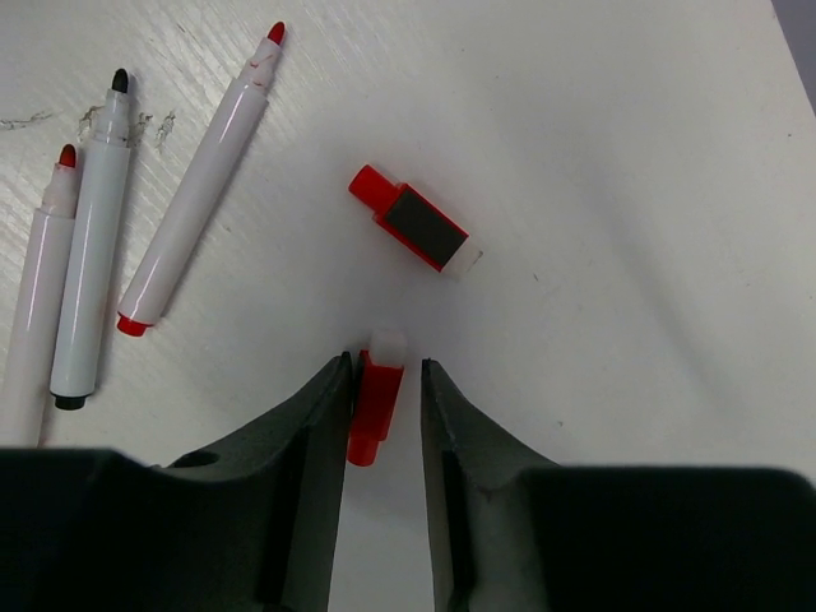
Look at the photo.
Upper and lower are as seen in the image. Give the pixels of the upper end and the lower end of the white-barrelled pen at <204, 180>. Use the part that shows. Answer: <283, 24> and <127, 333>
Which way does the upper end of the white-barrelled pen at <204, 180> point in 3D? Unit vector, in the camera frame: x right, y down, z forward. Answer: [0.50, -0.86, -0.12]
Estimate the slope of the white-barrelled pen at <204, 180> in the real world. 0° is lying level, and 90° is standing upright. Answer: 1°
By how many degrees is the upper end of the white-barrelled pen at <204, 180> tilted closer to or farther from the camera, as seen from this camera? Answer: 6° closer to the camera
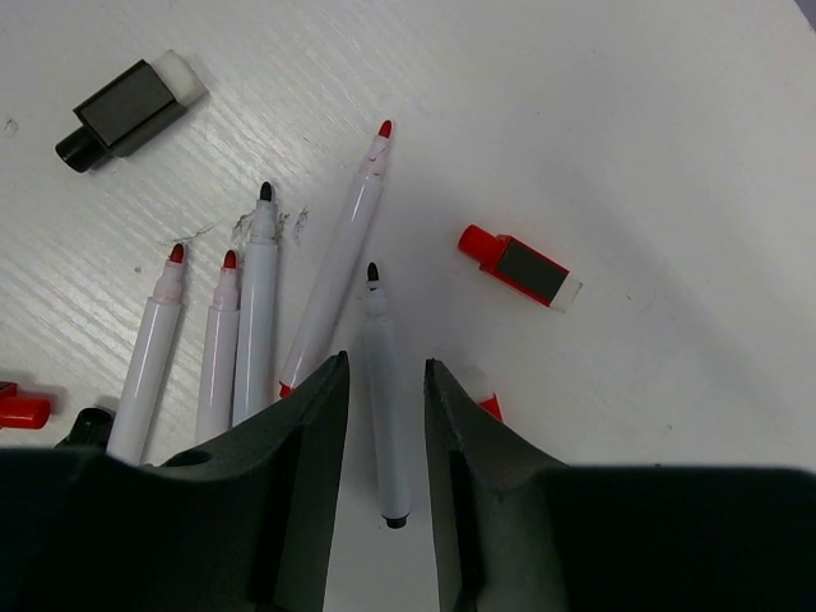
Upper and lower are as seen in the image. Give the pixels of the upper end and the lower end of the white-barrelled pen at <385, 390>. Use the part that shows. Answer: <373, 263> and <397, 528>
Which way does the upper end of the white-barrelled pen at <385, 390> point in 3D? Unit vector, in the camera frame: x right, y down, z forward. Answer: [-0.07, -0.98, -0.19]
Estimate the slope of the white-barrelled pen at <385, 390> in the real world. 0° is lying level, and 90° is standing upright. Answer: 0°
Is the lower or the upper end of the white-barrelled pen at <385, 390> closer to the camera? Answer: the upper end
